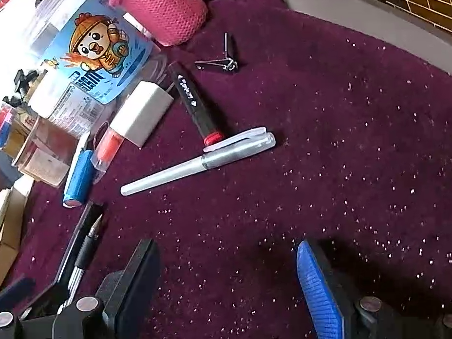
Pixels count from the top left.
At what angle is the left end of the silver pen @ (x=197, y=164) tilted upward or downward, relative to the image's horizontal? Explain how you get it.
Ends: left (x=121, y=194); right (x=274, y=134)
Result: 22° down
